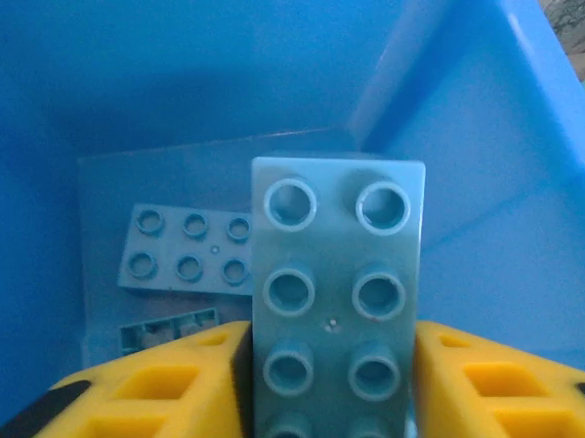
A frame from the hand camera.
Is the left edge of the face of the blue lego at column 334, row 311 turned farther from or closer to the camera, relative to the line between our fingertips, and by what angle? 0 degrees.
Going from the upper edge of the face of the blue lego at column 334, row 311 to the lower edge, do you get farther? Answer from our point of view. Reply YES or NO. YES
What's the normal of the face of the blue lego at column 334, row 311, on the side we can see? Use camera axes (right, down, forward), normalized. (-0.09, 0.17, -0.98)
